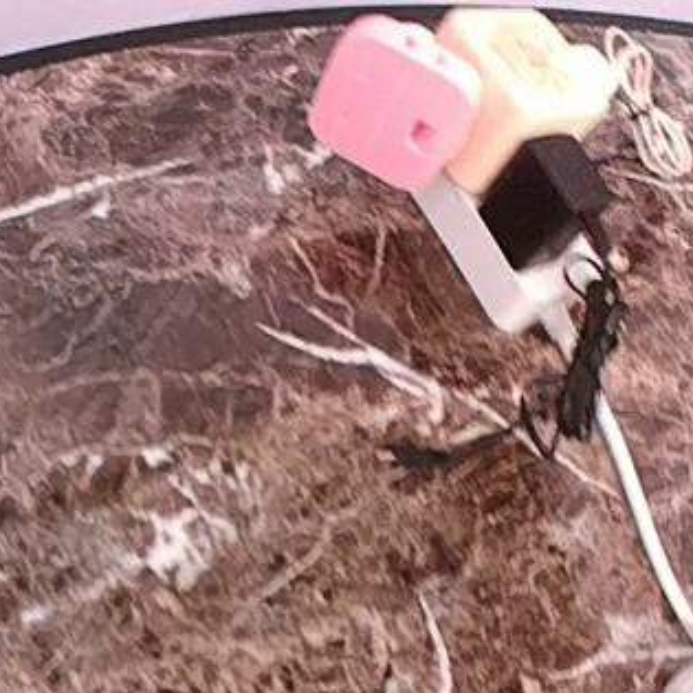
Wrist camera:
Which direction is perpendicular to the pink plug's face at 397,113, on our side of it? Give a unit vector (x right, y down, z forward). x=-0.37, y=0.74, z=-0.55
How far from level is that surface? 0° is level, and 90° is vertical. 86 degrees
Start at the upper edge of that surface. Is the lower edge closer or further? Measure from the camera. further
